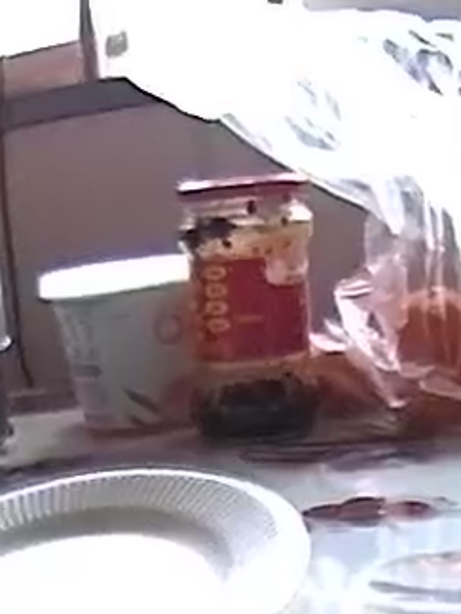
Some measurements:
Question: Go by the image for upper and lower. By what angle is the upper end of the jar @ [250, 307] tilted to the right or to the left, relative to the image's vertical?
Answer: 1 degree left.

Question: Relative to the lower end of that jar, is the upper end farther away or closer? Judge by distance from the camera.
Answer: Closer.

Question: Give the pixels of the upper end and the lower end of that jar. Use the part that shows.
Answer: [250, 175] and [252, 440]

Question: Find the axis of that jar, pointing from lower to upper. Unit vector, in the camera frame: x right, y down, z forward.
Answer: [-0.04, -0.99, -0.15]

